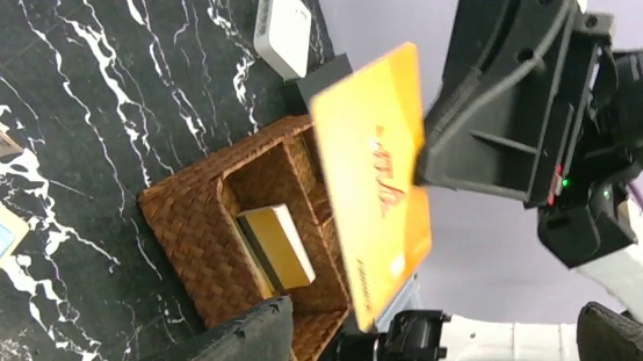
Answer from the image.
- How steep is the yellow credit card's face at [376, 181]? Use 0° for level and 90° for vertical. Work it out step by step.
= Normal (right, down, forward): (0.77, 0.15, -0.62)
Up: (0.84, -0.18, -0.51)
Result: 21 degrees
